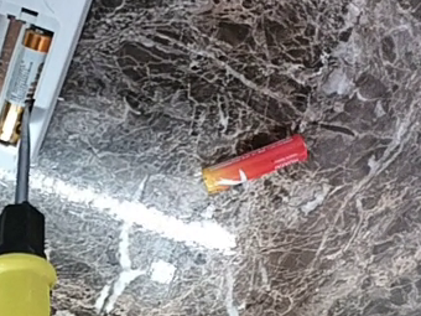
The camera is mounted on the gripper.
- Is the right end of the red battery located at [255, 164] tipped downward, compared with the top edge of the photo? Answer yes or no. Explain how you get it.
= Ends: right [305, 144]; left [205, 182]
Result: No
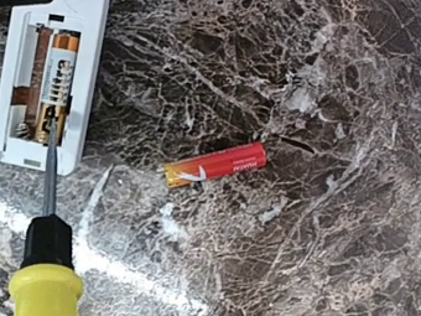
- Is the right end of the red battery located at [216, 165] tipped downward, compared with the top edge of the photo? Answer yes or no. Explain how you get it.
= Ends: right [265, 152]; left [166, 177]
Result: No
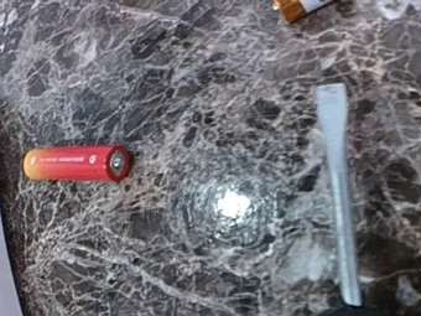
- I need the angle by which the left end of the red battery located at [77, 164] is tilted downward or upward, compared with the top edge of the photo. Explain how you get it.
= Ends: left [24, 166]; right [130, 164]
Result: 1 degree down
